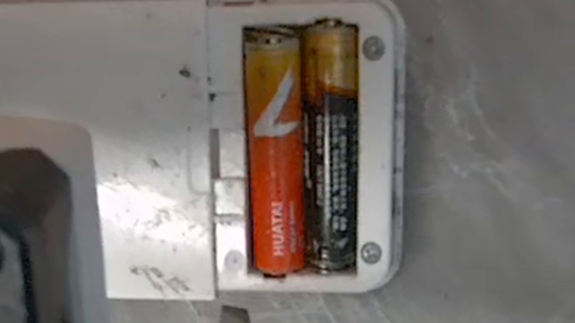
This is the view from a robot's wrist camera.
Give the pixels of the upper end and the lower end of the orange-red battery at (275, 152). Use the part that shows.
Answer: (268, 26) and (282, 275)
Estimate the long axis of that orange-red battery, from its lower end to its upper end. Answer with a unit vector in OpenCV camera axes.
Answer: x=-0.06, y=-1.00, z=-0.03
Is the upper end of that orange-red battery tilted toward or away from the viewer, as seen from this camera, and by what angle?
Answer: 1 degree toward.
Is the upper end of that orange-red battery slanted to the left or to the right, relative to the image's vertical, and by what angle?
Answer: 3 degrees left.
